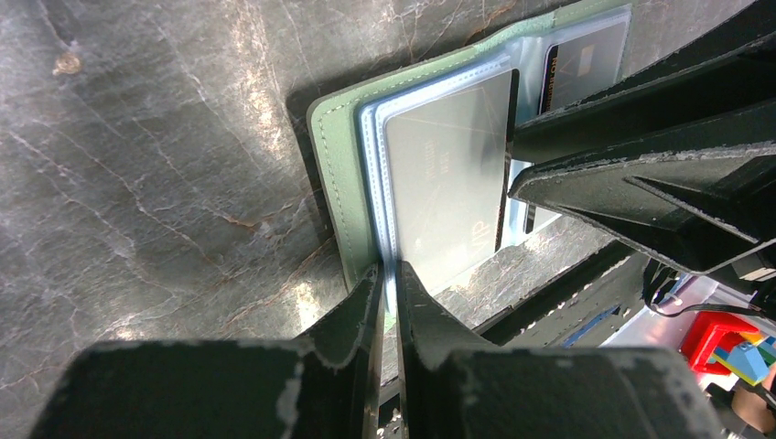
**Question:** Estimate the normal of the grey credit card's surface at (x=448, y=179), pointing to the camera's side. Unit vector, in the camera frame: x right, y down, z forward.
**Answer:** (0.55, 0.46, -0.70)

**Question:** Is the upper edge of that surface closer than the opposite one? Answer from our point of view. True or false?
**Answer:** true

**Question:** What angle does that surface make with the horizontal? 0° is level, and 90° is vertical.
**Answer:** 1 degree

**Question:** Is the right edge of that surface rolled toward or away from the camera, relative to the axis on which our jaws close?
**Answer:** away from the camera

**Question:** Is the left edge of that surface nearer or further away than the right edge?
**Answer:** nearer

